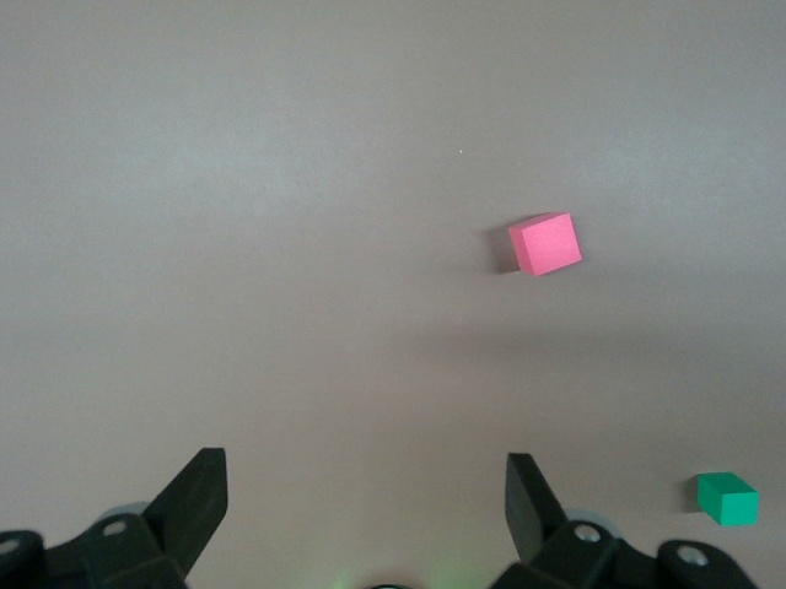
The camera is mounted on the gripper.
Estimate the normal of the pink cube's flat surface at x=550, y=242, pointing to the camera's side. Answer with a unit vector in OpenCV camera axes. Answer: x=0.01, y=0.17, z=-0.98
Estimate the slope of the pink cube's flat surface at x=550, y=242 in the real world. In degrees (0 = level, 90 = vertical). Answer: 0 degrees
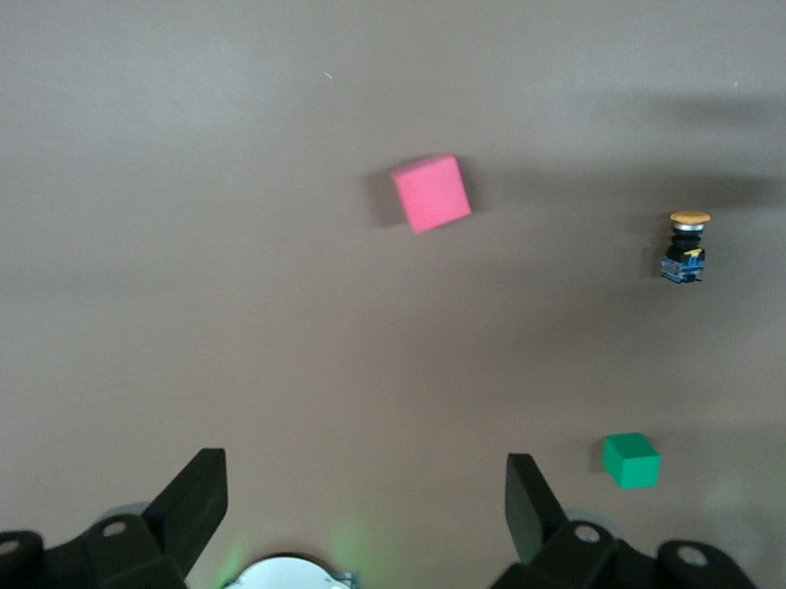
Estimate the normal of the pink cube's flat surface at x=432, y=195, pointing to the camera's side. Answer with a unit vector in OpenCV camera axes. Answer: x=0.07, y=0.33, z=-0.94
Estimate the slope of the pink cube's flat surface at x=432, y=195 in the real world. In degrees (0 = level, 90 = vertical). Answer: 0 degrees
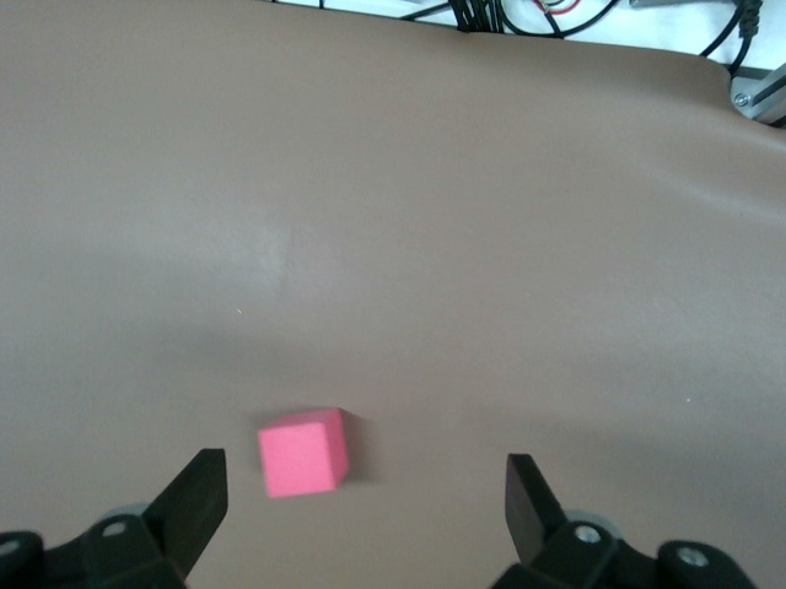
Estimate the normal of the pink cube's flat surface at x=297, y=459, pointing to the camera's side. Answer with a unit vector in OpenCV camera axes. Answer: x=-0.13, y=-0.02, z=-0.99
